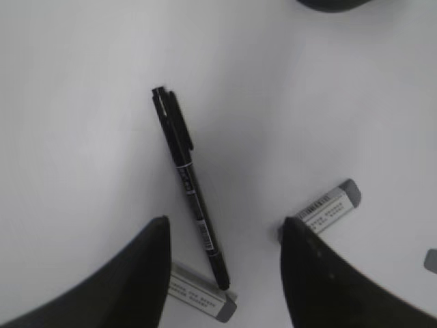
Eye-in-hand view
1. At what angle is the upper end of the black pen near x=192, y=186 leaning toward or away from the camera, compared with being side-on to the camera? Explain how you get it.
Ends: upper x=160, y=87; lower x=224, y=290
Axis, lower to upper (right, down, forward): [-0.27, -0.93, -0.26]
Result: 19 deg toward.
